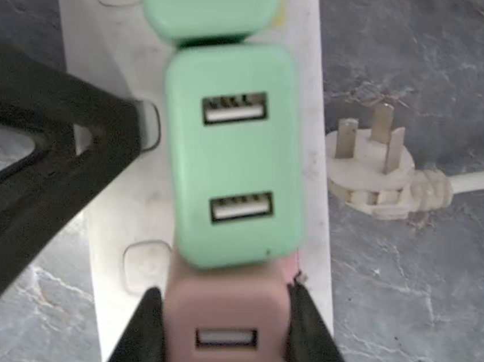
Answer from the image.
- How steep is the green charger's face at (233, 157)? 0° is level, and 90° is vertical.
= 2 degrees
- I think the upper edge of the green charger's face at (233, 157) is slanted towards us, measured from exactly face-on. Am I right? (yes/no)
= Yes
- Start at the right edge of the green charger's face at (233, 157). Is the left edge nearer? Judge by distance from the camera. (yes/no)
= Yes
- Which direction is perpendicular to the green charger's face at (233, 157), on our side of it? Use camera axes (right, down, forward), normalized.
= x=0.17, y=0.27, z=-0.95
